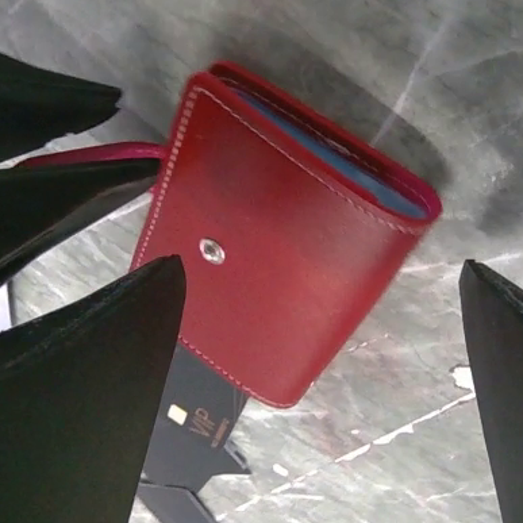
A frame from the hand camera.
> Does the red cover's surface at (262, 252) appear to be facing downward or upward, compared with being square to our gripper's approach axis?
Up
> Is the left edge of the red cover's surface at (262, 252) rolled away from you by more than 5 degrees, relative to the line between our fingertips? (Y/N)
Y
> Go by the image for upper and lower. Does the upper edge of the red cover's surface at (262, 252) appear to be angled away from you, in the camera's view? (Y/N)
N
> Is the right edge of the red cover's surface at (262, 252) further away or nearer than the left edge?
Nearer
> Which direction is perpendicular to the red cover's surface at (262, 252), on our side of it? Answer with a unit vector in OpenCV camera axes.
(-0.47, 0.58, -0.66)
